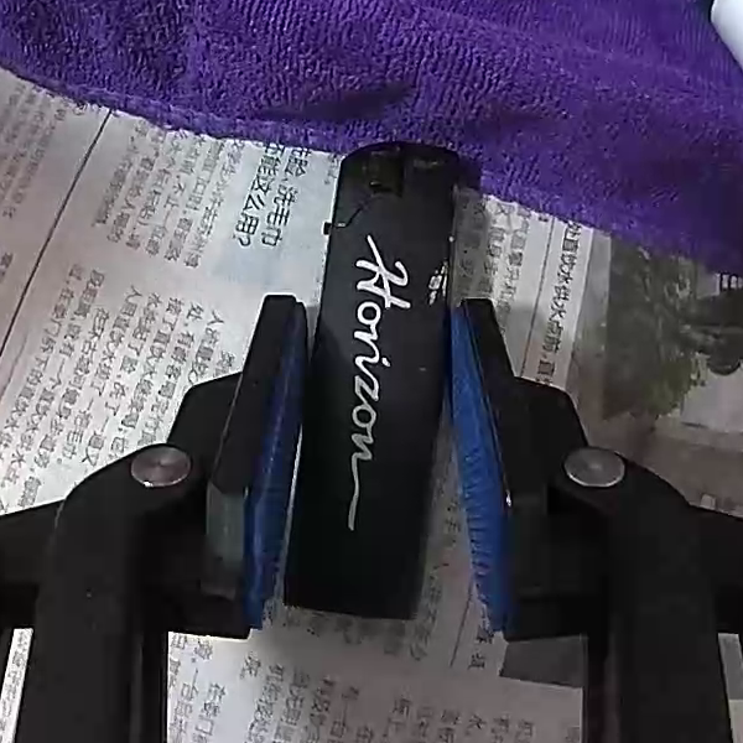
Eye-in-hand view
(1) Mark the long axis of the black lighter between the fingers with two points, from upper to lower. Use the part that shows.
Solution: (404, 143) and (346, 614)
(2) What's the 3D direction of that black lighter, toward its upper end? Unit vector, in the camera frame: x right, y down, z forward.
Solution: [0.12, -0.98, 0.15]
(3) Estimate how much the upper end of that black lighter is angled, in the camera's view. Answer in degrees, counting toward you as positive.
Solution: -9
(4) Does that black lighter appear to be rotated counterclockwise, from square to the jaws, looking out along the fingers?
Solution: No
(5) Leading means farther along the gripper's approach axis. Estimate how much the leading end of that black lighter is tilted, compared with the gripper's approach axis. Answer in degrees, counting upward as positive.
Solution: 48
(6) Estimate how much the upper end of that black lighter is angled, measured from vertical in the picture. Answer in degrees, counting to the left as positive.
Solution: -7
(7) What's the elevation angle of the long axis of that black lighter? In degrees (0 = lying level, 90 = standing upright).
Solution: 5°
